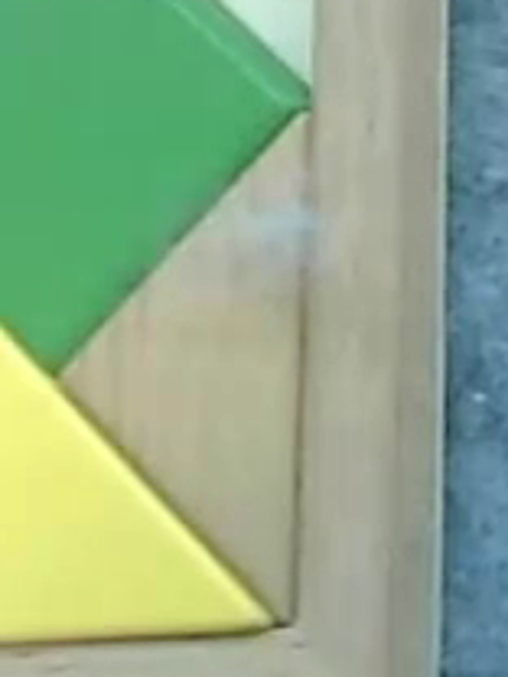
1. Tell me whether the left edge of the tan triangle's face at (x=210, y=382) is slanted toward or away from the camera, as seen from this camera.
Away
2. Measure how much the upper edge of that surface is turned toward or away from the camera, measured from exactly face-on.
5 degrees away
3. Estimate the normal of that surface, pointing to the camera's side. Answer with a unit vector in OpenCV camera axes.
x=-0.56, y=-0.09, z=-0.83
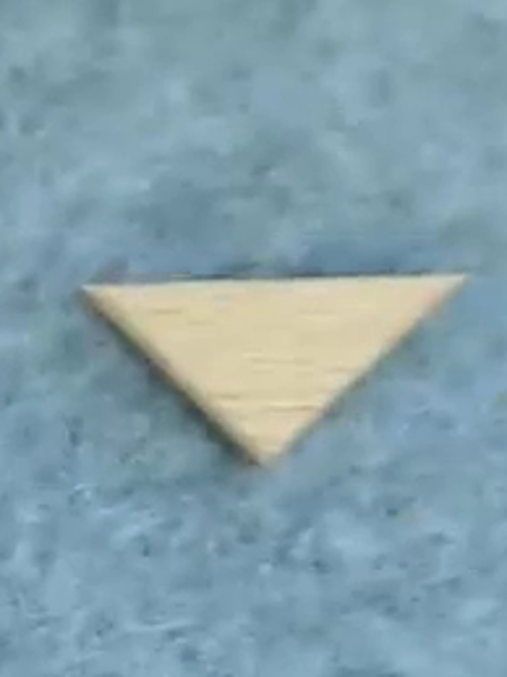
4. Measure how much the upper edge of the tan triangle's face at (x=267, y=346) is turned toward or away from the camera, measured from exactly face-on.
4 degrees away
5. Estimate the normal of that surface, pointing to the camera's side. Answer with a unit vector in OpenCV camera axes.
x=0.25, y=-0.07, z=-0.96
